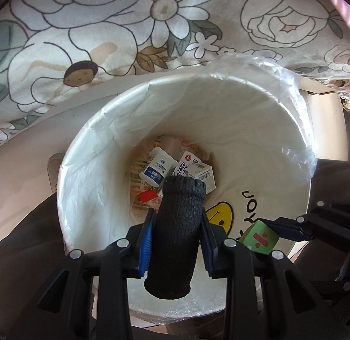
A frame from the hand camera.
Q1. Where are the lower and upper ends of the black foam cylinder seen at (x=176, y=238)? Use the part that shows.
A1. (x=164, y=299) and (x=187, y=176)

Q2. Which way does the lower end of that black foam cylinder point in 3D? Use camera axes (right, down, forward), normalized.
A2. x=-0.18, y=0.92, z=-0.34

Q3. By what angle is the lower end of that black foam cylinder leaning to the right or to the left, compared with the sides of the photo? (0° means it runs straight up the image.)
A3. 10° left

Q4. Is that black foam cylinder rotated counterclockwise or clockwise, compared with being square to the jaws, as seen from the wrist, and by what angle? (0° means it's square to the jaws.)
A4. 12° CW

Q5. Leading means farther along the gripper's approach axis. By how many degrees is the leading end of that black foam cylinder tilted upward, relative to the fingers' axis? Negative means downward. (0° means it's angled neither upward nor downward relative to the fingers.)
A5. 56

